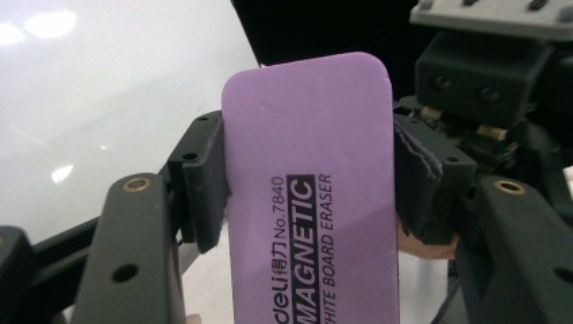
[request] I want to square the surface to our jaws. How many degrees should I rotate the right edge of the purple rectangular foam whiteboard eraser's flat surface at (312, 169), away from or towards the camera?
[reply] turn it away from the camera by 16°
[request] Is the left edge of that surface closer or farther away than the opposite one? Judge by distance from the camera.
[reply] farther away
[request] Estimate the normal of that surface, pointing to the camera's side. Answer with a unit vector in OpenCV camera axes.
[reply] (-0.28, 0.10, -0.95)
